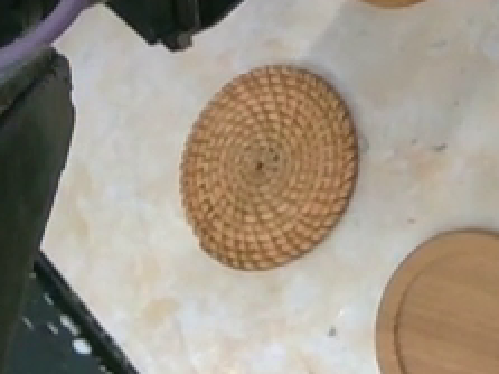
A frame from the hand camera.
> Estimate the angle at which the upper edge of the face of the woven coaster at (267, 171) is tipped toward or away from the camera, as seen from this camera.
Away from the camera by 12 degrees.
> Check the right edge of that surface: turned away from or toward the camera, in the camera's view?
Toward the camera.
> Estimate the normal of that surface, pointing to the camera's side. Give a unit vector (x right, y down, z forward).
(-0.53, -0.17, -0.83)
